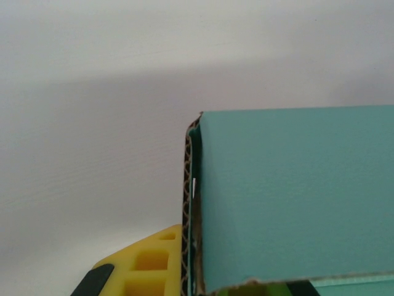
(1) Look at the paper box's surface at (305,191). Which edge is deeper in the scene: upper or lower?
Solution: The upper edge
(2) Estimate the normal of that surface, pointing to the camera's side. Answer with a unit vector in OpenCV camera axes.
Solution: [0.03, -0.58, -0.82]
